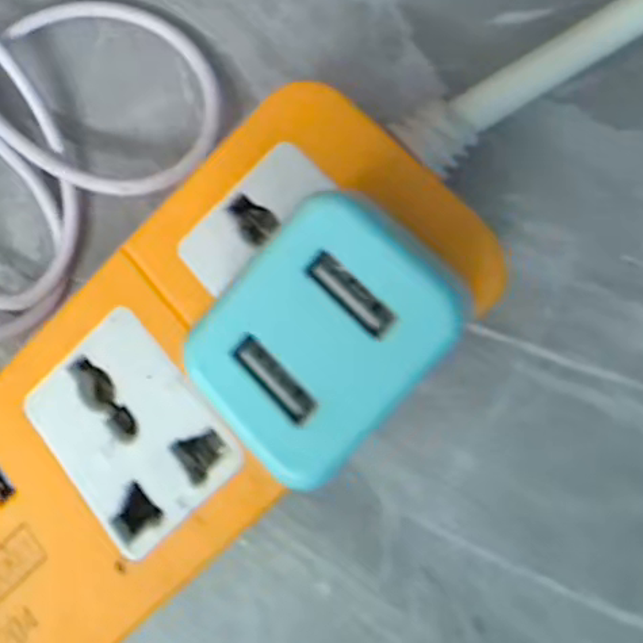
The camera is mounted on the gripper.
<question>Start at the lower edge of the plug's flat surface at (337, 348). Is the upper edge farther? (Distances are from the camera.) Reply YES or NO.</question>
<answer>NO</answer>
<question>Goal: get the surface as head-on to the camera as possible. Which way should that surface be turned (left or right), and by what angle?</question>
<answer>0°.</answer>
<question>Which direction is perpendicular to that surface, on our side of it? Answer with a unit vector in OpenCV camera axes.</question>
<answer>x=0.00, y=0.20, z=-0.98</answer>
